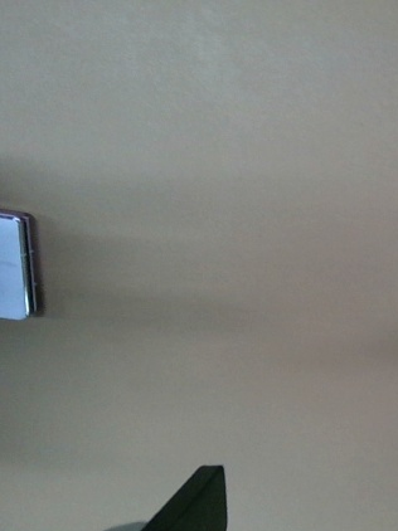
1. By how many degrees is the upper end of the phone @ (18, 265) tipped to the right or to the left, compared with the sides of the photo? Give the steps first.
Ends: upper (16, 210); lower (21, 319)
Result: 3° left
